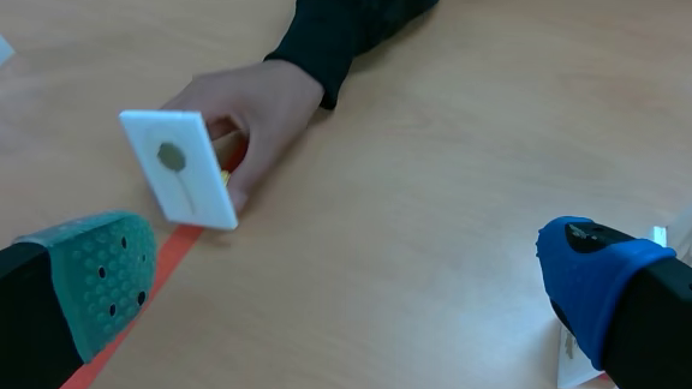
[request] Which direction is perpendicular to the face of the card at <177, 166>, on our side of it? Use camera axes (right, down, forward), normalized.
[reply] x=-0.29, y=0.54, z=-0.79
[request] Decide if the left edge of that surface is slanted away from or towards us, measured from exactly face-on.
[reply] Away from us.
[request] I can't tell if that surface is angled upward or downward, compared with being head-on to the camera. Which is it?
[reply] Downward.
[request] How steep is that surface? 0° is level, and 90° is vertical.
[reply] 68 degrees.
